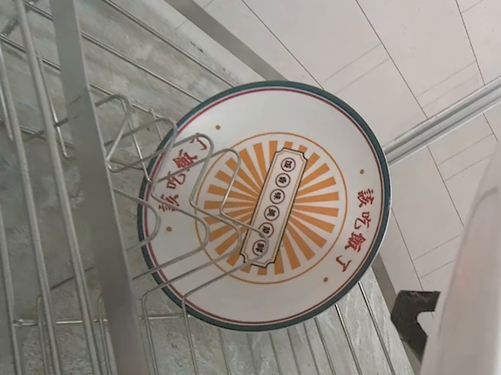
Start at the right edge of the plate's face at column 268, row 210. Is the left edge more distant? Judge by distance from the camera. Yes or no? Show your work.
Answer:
Normal (right, down, forward): [-0.26, -0.37, -0.89]
Result: Yes.
